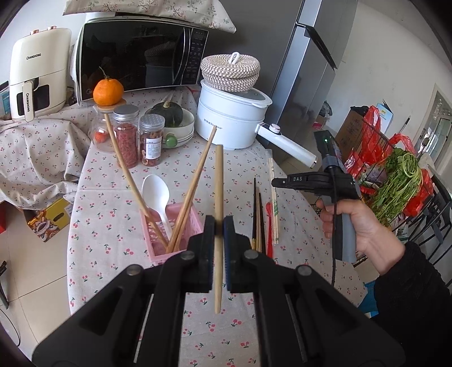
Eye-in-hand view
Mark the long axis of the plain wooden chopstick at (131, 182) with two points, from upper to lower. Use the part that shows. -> (104, 113) and (166, 247)
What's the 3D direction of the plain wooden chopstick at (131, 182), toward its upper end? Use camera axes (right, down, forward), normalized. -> (-0.12, -0.81, -0.58)
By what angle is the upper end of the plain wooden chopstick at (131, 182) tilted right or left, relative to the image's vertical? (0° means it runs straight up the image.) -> left by 25°
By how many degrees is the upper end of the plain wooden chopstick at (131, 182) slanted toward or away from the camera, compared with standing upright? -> away by 18°
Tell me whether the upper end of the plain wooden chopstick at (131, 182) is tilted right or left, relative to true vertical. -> left
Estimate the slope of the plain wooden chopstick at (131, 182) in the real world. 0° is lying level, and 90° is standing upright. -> 66°
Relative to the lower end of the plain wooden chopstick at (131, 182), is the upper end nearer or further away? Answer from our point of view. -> nearer
